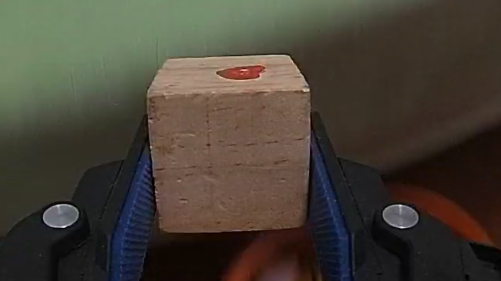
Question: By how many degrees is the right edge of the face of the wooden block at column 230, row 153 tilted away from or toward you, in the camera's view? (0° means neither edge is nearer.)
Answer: 3 deg toward me

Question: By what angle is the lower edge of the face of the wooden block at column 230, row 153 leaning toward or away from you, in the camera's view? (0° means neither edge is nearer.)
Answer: 16 deg away from me

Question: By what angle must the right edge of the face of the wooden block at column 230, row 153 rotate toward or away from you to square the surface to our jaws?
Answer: turn it 3 deg away from me

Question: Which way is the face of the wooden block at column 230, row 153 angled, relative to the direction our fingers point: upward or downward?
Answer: upward

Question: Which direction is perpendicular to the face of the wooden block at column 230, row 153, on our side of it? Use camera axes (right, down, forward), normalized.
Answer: [0.00, 0.24, -0.97]

